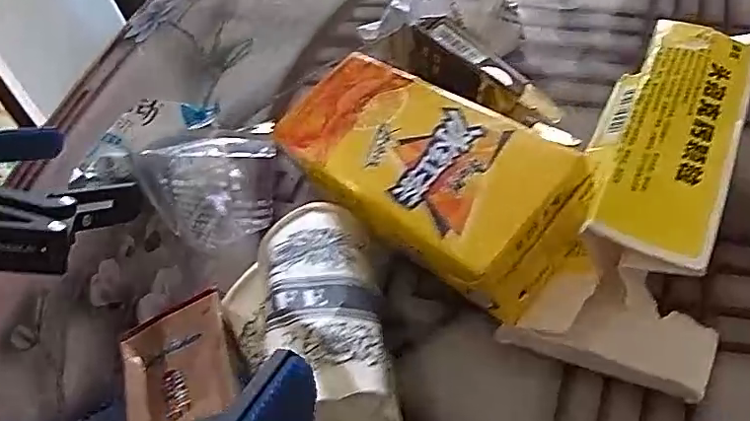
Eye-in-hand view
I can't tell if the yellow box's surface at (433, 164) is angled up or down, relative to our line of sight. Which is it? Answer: Up
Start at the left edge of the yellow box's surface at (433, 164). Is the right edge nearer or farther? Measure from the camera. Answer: Nearer
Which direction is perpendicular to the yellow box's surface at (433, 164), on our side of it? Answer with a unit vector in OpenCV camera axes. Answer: [-0.46, -0.56, -0.69]
